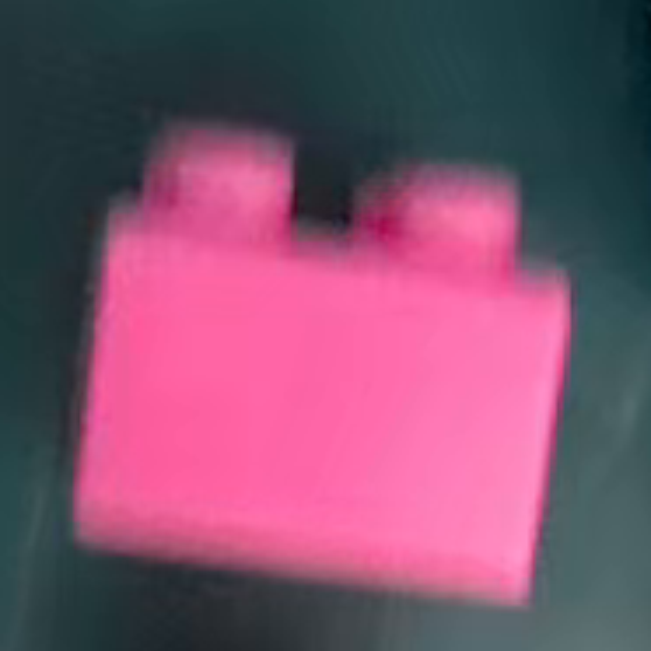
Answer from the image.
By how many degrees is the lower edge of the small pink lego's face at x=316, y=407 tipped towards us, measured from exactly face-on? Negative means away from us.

-7

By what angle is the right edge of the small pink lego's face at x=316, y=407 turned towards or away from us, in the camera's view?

away from us by 4°

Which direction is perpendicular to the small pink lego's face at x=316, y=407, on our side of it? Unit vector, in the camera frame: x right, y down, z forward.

[0.07, 0.09, -0.99]

